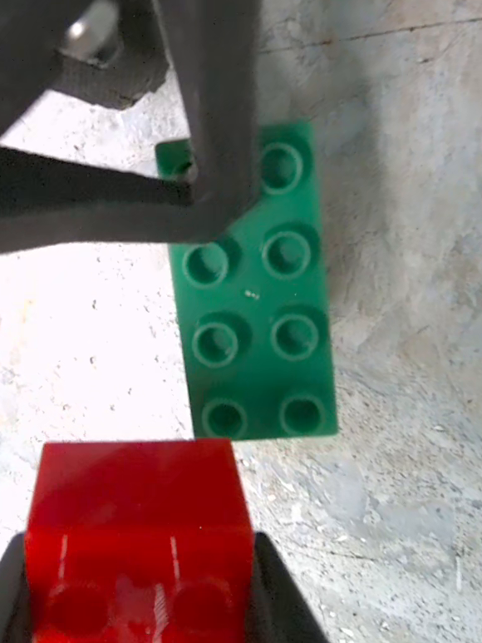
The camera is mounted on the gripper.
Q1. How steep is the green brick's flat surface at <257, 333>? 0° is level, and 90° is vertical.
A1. 8°.

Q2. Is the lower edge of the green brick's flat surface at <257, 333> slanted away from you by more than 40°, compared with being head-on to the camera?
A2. No.

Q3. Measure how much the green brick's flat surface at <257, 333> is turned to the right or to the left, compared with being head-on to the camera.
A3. Right by 7°.

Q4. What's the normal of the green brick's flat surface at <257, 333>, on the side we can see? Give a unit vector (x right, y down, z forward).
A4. x=0.09, y=0.25, z=-0.96

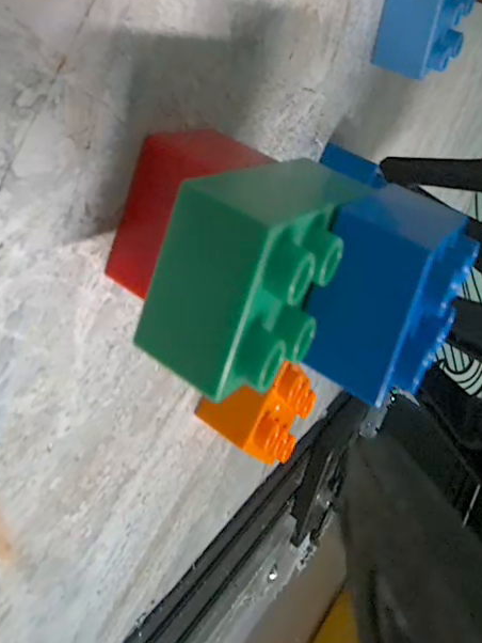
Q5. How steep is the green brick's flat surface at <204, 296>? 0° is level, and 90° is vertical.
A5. 88°.

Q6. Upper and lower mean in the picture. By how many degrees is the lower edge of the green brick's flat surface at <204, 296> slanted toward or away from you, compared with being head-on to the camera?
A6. Away by 12°.

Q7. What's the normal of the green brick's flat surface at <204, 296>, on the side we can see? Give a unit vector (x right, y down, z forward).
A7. x=-0.40, y=0.22, z=-0.89

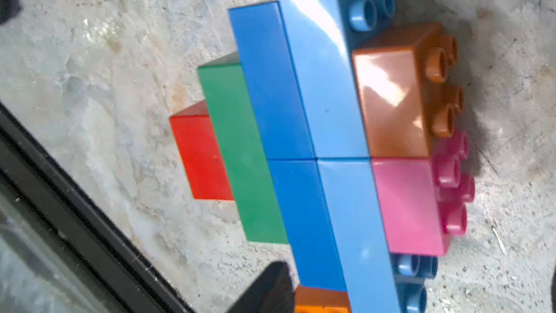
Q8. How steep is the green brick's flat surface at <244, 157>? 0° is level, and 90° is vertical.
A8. 1°.

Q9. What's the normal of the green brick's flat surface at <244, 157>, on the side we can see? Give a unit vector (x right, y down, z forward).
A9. x=-0.54, y=0.45, z=-0.71

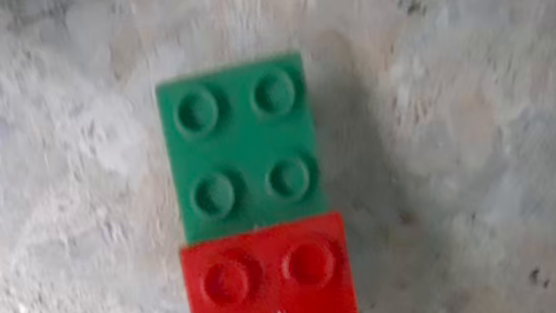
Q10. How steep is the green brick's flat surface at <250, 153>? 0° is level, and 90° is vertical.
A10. 5°.

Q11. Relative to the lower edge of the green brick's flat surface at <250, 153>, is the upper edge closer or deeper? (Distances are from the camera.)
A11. Deeper.

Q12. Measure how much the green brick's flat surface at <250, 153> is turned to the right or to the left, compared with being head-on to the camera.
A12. Right by 4°.

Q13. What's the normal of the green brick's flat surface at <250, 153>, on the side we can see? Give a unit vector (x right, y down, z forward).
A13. x=0.10, y=-0.17, z=-0.98

